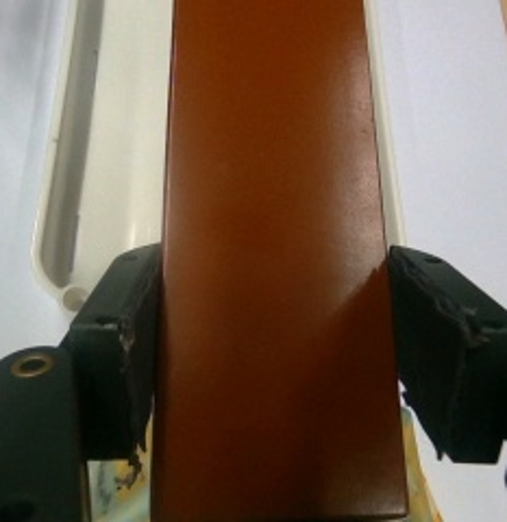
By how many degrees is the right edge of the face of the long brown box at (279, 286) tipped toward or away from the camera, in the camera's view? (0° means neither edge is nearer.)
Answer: 8° away from the camera
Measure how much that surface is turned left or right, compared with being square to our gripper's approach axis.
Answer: 1° right
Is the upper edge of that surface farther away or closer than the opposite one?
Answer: Farther away
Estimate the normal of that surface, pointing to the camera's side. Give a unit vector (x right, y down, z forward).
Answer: [0.08, -0.25, -0.96]
